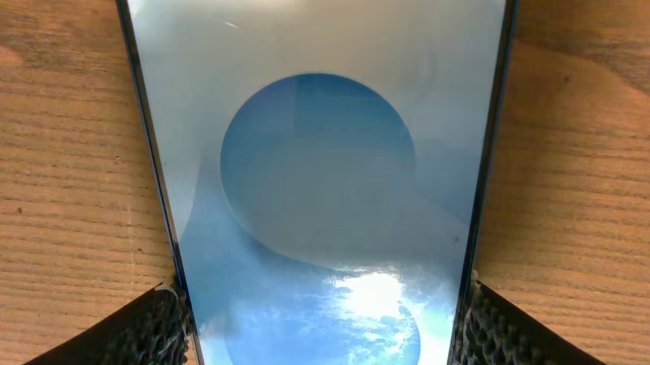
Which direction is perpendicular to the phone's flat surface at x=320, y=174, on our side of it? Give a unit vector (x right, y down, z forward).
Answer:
x=-0.03, y=0.35, z=-0.94
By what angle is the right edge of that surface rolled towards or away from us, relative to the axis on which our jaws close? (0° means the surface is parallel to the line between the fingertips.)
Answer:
Towards by 1 deg
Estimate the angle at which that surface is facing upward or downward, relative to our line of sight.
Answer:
Down by 19 deg
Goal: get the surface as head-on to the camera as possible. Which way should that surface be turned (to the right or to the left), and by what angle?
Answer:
Turn it right by 3 deg
